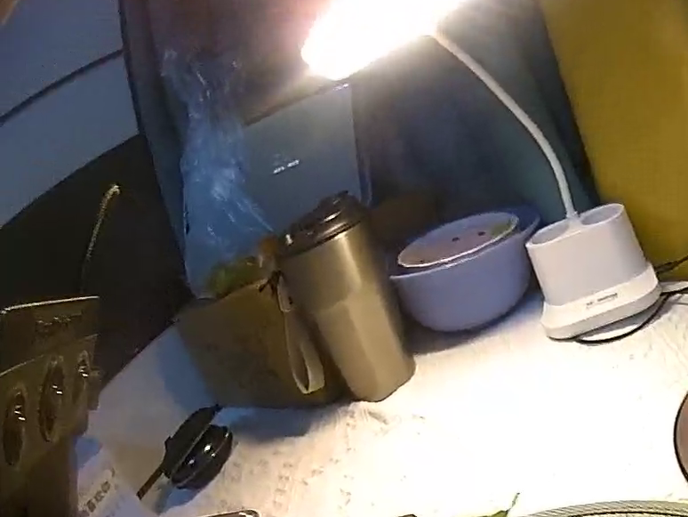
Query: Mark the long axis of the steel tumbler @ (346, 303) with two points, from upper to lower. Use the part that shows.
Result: (307, 210) and (391, 395)
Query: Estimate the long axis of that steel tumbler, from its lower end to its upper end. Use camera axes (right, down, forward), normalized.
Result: (-0.42, -0.88, -0.22)
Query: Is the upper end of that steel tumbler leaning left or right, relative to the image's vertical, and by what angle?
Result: 24 degrees left
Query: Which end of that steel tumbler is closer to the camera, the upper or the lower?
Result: Upper
